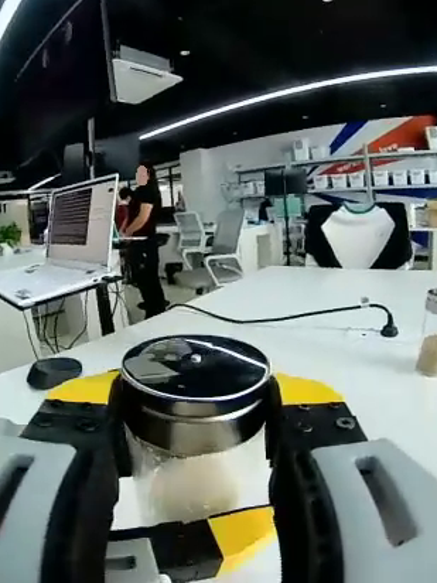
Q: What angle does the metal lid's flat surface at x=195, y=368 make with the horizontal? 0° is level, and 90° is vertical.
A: 10°.
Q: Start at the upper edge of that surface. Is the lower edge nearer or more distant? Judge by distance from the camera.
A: Nearer.
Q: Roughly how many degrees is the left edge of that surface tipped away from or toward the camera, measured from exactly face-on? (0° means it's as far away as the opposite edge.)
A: 1° toward.
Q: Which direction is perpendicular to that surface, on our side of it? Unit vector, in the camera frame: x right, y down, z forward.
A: [0.04, -0.92, -0.39]
